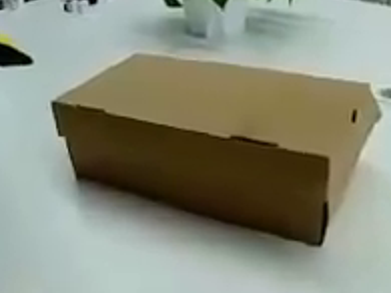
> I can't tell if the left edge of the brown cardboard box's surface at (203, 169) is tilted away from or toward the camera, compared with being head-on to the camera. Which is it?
Away.
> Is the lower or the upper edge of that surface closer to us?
Upper.
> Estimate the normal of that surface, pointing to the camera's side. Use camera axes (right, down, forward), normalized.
(-0.51, 0.51, -0.69)
